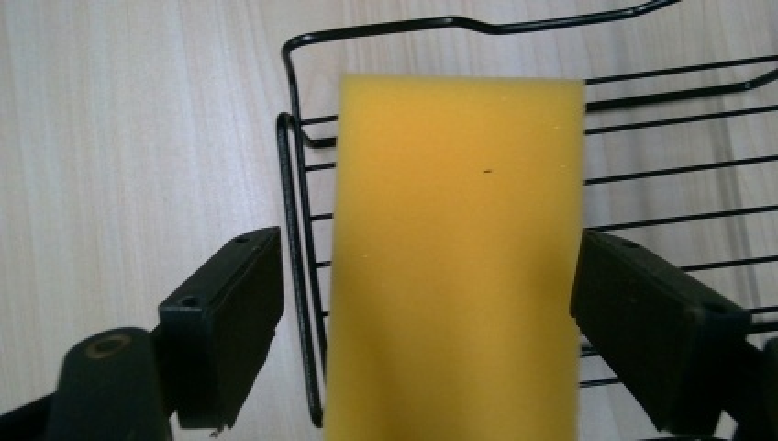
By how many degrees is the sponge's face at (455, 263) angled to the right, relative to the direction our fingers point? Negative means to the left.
-4
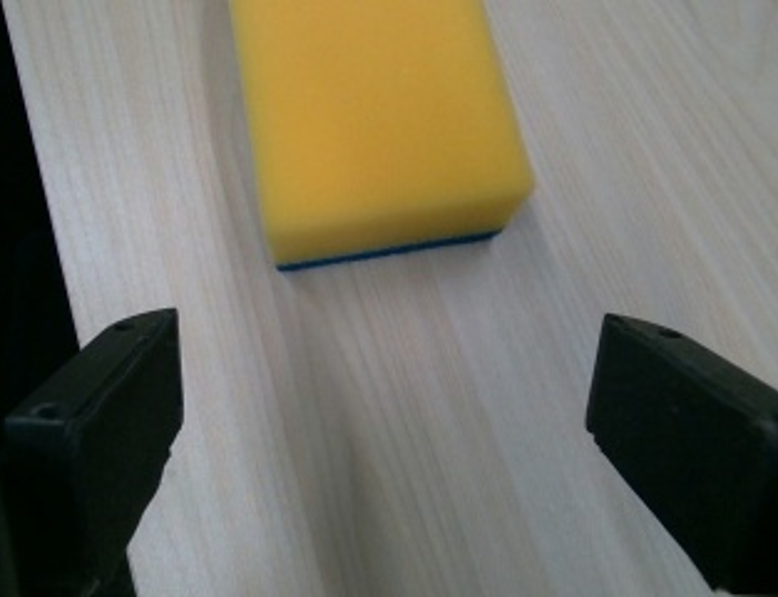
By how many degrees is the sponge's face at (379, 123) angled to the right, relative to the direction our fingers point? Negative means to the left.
0
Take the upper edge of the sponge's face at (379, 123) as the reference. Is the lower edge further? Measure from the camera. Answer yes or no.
no
